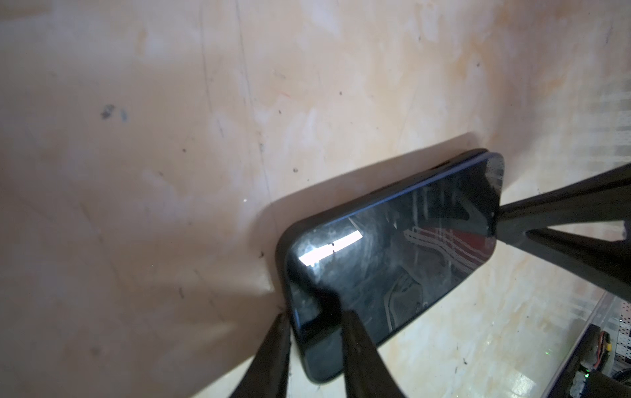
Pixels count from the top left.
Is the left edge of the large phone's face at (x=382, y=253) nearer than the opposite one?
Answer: Yes.
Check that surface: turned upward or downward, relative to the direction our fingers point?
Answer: Upward.
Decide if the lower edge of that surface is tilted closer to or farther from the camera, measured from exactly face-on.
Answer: Farther from the camera.
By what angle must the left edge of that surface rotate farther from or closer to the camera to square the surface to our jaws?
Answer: Turn it 25 degrees farther from the camera.
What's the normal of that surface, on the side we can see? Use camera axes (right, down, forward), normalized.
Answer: (0.44, 0.17, -0.88)
